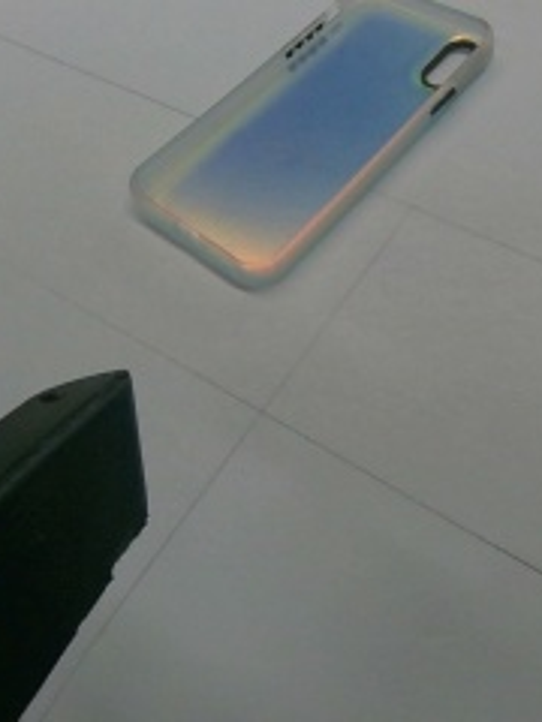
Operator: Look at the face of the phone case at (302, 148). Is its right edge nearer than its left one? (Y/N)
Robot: Y
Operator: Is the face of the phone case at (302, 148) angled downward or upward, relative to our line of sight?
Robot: Upward
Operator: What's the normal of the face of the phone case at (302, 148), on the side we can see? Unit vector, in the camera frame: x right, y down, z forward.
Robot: [-0.25, -0.44, -0.86]
